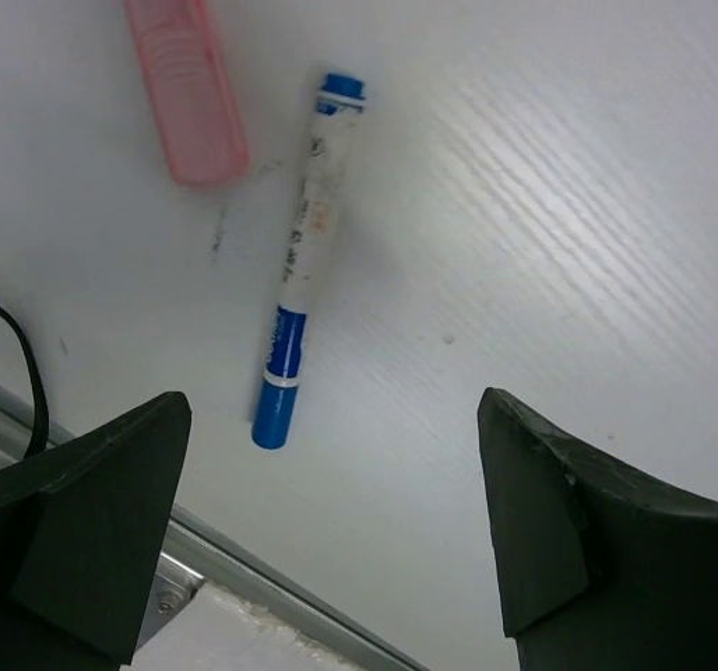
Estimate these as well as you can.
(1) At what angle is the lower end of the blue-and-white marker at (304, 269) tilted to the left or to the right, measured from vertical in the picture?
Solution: left by 12 degrees
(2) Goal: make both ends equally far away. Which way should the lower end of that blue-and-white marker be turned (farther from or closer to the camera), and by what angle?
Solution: turn it closer to the camera by 19 degrees
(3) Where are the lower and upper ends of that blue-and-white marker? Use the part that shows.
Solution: (266, 448) and (345, 76)
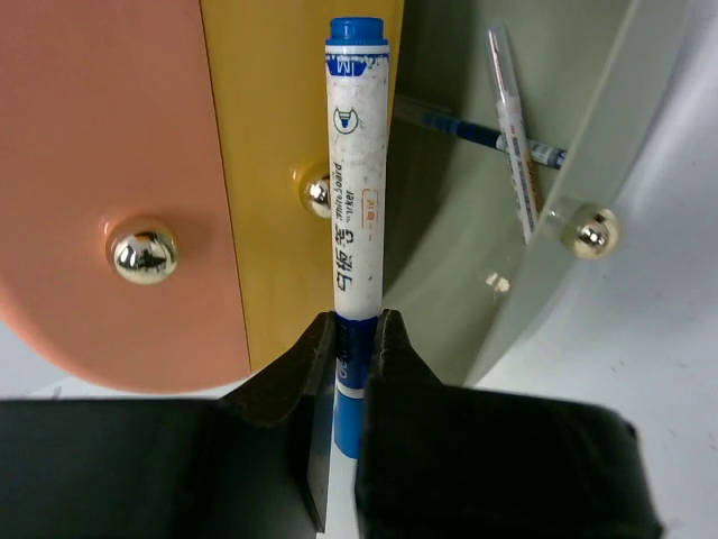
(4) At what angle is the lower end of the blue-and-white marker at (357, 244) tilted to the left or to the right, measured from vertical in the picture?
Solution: left by 2 degrees
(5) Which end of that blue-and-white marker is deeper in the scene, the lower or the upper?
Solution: lower
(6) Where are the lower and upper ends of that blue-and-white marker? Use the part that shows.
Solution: (352, 457) and (364, 18)
